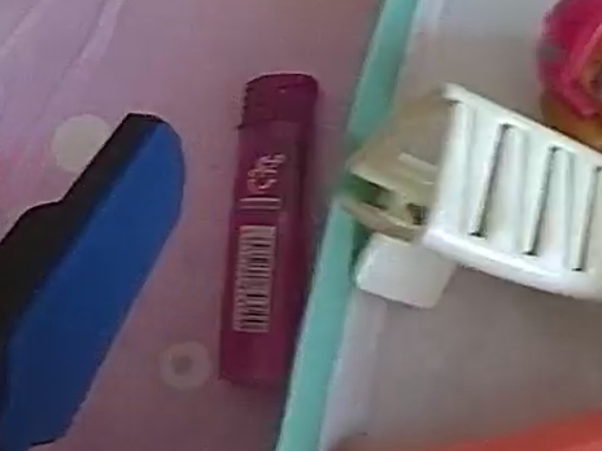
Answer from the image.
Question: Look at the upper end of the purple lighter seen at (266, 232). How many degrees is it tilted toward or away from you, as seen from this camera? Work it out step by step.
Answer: Ends: upper (279, 70); lower (258, 393)
Axis, lower to upper (right, down, forward): (0.06, -0.96, 0.28)
Result: 16 degrees away from me

